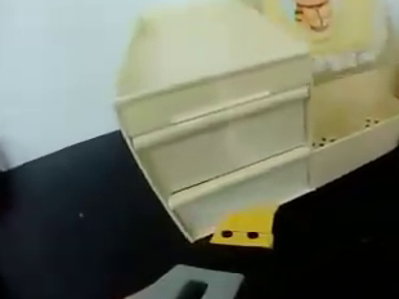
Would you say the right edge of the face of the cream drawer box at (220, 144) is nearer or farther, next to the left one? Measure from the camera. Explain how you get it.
Normal (right, down, forward): [0.22, 0.65, -0.73]
Result: Farther

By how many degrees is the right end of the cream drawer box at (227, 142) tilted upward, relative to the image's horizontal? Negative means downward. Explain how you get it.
Ends: right (315, 110); left (141, 172)
Result: 20

